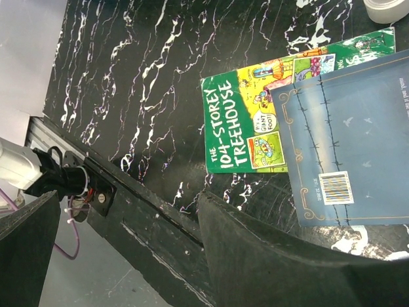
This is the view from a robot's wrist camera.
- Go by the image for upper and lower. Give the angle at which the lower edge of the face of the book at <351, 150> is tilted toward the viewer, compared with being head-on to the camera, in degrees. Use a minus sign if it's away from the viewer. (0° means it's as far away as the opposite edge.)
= -3
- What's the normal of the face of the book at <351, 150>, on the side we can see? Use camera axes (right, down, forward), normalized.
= [-0.42, 0.06, -0.91]
